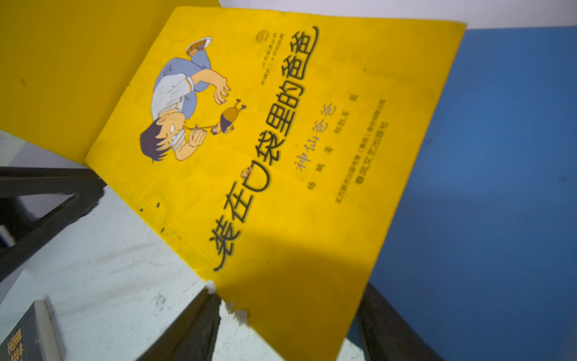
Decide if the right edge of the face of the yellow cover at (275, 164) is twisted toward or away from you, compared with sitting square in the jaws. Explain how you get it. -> Normal (right, down, forward): x=-0.33, y=-0.23, z=-0.91
Line between the fingertips: x=1.00, y=0.00, z=0.03
Result: toward me
